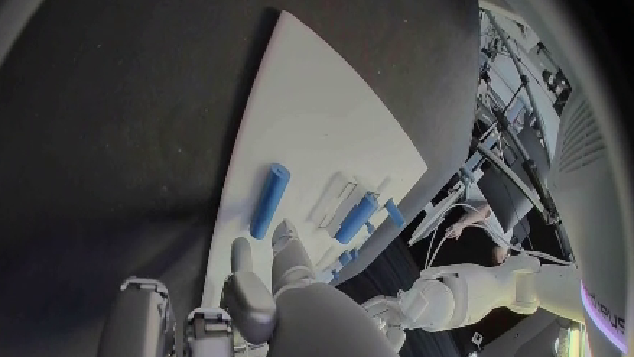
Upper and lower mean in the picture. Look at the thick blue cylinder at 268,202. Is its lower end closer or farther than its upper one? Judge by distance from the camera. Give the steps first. Ends: lower 254,238; upper 283,166
Axis, upper to lower (right, down, forward): [-0.52, 0.77, 0.38]
Result: Farther
